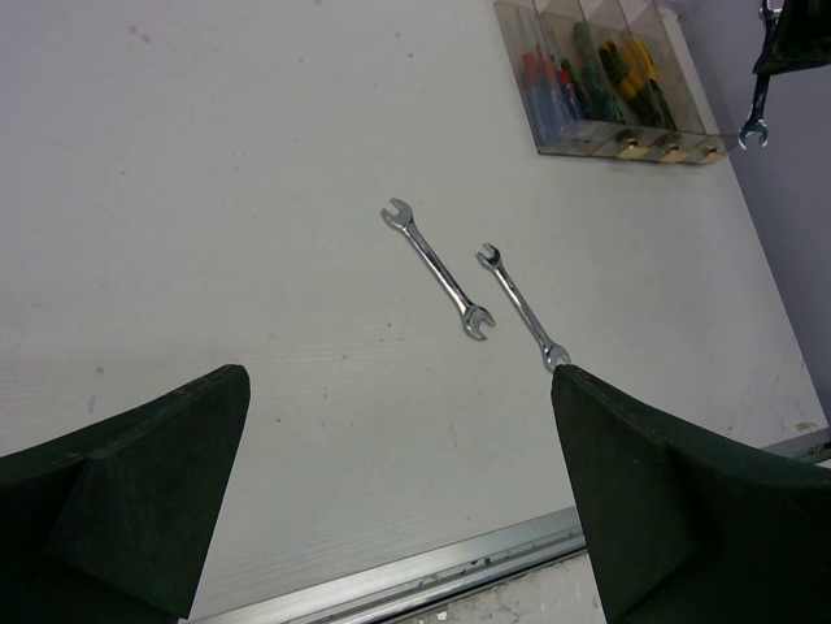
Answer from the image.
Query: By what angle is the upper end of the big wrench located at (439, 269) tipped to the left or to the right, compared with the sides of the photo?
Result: 36 degrees left
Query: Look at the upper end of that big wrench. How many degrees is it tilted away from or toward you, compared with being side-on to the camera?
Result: 3 degrees away
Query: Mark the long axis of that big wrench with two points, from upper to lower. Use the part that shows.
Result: (389, 200) and (488, 337)
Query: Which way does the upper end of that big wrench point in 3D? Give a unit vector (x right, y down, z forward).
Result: [-0.58, -0.81, 0.02]
